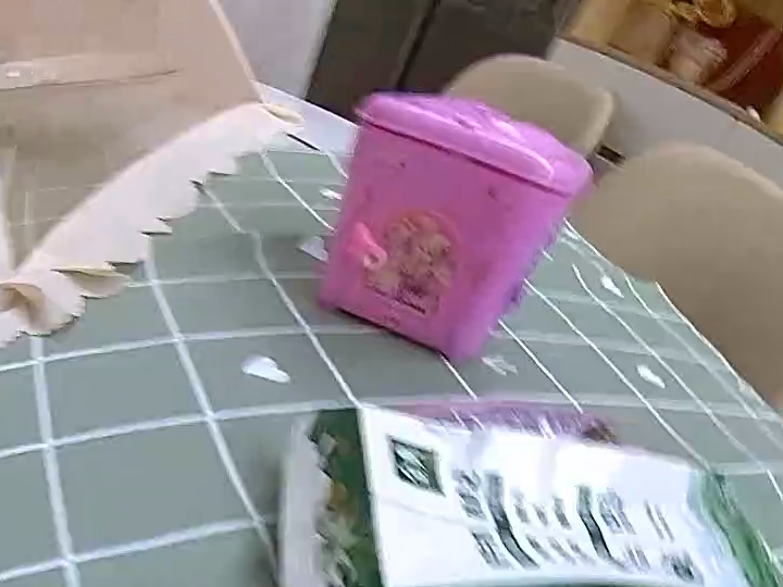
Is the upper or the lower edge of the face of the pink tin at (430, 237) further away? the lower edge
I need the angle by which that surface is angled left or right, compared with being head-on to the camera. 20 degrees left
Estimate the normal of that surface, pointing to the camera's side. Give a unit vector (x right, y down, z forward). (-0.37, 0.37, -0.85)
